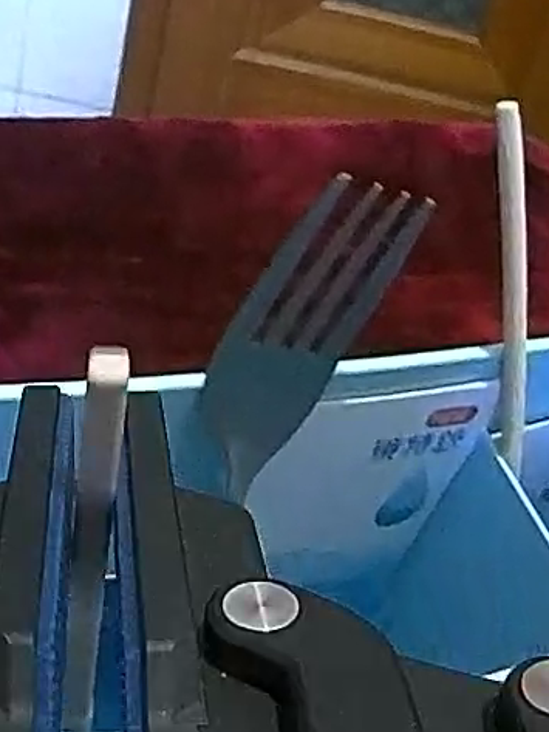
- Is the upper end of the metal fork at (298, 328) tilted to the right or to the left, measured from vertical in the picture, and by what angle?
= 31 degrees right
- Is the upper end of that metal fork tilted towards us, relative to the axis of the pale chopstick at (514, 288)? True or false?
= false
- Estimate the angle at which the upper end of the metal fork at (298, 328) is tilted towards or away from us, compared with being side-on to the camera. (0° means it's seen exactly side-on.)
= 21 degrees towards
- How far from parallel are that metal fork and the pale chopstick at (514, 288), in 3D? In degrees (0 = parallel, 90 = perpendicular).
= 36 degrees
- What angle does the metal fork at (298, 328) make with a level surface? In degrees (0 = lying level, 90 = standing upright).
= 69 degrees
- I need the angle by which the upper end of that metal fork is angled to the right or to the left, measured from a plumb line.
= 12 degrees right
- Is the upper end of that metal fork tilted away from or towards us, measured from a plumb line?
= away
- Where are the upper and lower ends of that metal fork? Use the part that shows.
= (388, 175) and (203, 478)
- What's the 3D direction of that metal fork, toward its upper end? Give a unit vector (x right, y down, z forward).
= [0.48, -0.79, -0.39]
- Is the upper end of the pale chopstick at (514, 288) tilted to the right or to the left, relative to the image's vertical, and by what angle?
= 0 degrees
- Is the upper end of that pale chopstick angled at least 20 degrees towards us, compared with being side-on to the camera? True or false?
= true
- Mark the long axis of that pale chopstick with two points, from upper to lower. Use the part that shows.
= (509, 100) and (508, 475)
